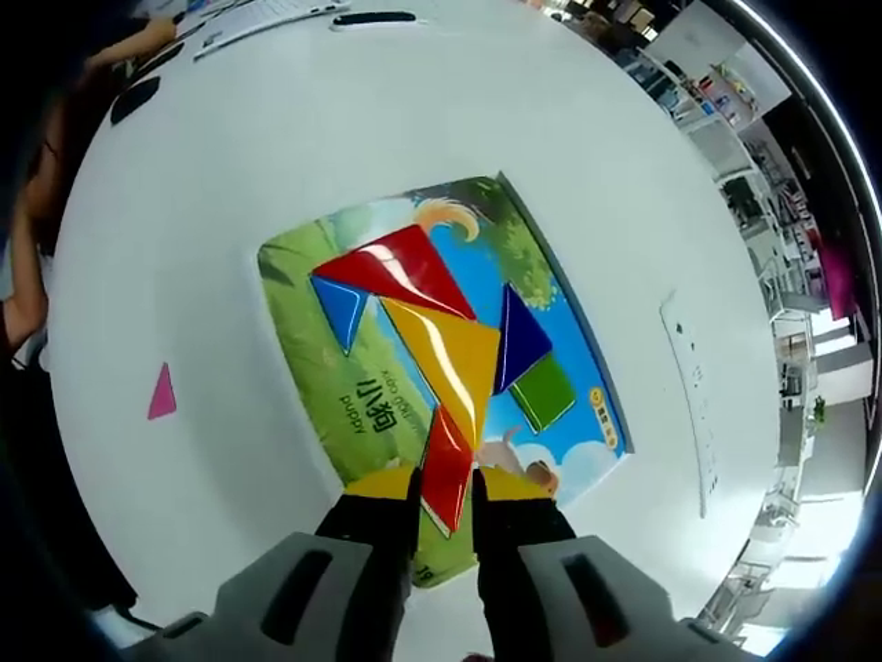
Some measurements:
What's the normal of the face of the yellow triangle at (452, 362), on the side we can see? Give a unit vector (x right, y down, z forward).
x=0.21, y=-0.21, z=-0.95

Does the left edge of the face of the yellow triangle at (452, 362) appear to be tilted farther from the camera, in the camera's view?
No.

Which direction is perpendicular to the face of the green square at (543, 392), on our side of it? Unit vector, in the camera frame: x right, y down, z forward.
x=0.21, y=-0.20, z=-0.96

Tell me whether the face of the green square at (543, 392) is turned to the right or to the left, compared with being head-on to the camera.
Right.

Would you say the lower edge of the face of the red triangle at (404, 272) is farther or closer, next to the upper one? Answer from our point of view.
Closer.

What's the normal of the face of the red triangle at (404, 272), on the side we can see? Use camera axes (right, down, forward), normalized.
x=0.22, y=-0.22, z=-0.95

